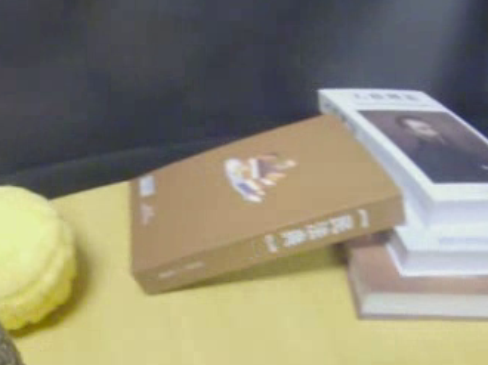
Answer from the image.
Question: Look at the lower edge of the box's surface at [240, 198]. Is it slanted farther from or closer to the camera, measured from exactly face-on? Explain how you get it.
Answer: Normal (right, down, forward): (-0.33, -0.75, -0.58)
Result: Closer

